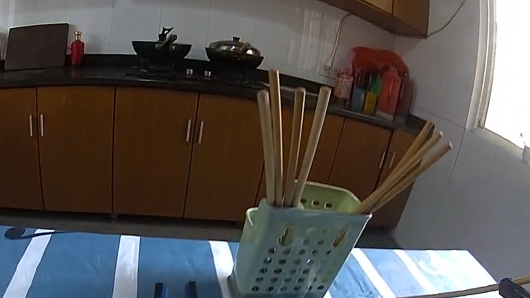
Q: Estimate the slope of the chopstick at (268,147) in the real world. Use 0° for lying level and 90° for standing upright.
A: 60 deg
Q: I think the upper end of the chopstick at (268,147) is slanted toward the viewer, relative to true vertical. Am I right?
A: yes
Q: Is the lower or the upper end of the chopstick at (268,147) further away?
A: the lower end
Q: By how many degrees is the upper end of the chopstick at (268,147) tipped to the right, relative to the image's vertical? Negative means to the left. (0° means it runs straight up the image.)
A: -3
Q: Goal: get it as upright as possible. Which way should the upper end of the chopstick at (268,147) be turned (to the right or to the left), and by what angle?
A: turn it 13 deg to the right
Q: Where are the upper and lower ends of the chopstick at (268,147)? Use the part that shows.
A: (264,89) and (270,204)
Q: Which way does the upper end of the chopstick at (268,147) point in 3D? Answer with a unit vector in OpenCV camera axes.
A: x=-0.04, y=-0.75, z=-0.66
